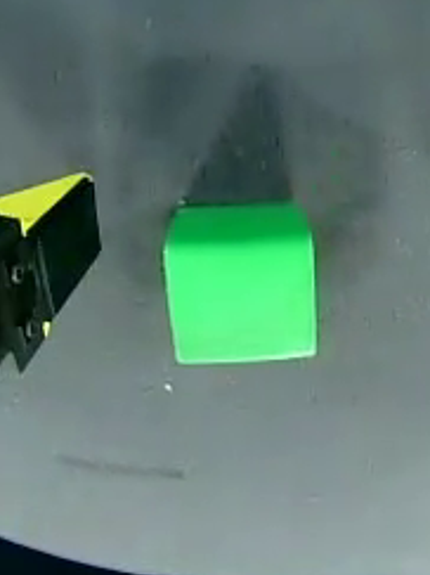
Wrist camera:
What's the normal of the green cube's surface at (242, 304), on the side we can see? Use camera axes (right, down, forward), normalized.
(-0.06, 0.42, -0.91)

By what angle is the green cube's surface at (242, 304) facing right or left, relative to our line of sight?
0 deg.

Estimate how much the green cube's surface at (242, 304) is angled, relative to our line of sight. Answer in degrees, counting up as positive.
-27

